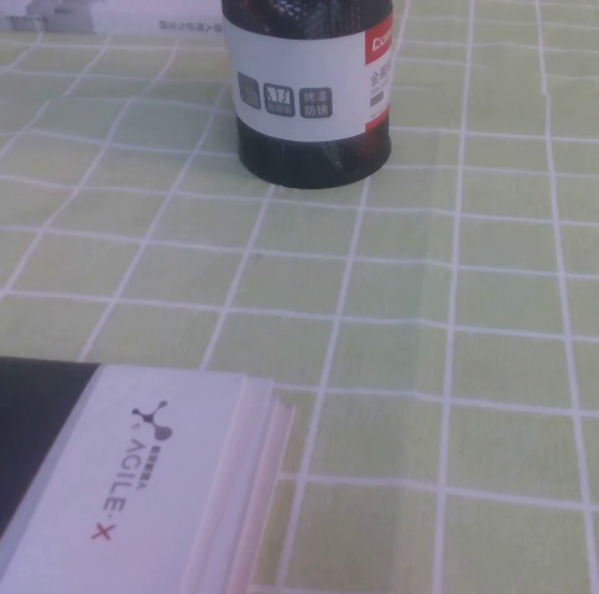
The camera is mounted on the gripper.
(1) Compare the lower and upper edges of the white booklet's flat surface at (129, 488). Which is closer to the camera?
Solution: The lower edge
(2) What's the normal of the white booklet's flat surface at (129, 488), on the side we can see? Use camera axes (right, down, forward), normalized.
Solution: [-0.07, -0.74, -0.66]
